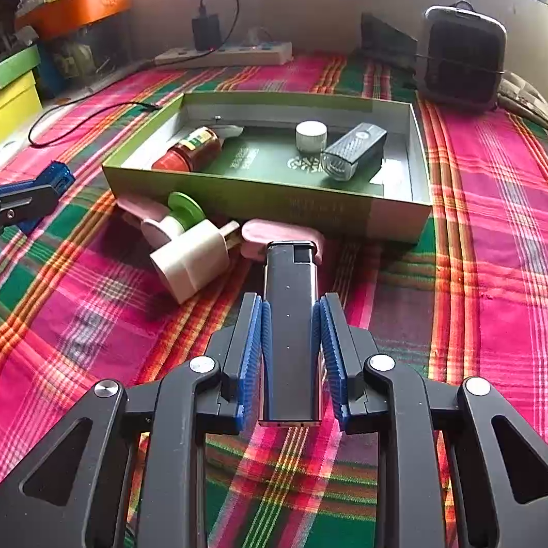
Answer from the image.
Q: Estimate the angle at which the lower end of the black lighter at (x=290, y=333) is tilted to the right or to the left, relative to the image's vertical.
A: right by 1 degree
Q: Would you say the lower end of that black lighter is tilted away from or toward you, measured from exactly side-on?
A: toward
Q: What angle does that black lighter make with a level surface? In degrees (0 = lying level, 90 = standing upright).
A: 5 degrees
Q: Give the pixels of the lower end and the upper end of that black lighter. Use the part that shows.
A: (x=292, y=425) and (x=288, y=239)
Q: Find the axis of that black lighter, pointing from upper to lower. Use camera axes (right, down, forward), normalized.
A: [-0.01, 0.86, -0.51]
